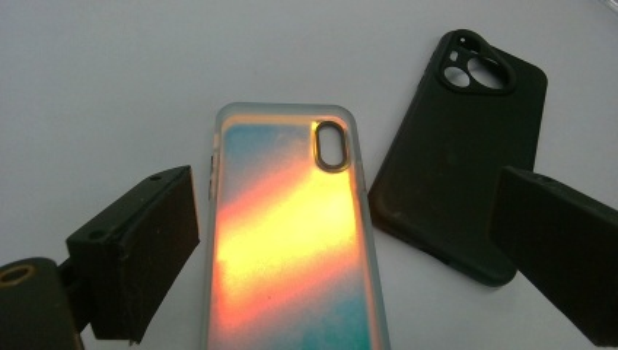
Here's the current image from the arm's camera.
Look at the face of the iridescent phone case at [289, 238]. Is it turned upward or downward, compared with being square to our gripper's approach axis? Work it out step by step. Normal (right, down, forward): (0.15, -0.45, -0.88)
Fingers: (0.00, -0.30, 0.95)
Result: Upward
